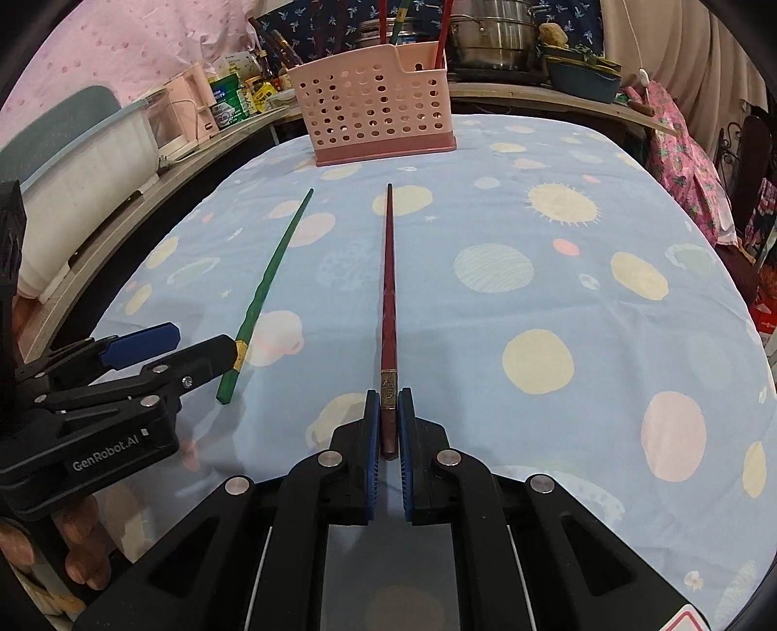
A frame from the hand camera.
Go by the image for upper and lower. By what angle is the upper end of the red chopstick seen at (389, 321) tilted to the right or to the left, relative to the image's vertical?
0°.
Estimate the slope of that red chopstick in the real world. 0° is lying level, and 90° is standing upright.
1°.
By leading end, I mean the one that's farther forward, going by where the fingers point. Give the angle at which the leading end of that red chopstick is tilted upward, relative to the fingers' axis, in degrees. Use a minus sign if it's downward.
35
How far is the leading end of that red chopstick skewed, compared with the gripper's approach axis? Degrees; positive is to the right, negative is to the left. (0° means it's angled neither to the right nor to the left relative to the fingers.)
0
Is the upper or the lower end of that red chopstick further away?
The upper end.
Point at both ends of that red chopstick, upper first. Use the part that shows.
(389, 183) and (388, 459)
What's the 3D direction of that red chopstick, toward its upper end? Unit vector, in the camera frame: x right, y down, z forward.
x=0.00, y=-0.74, z=0.67
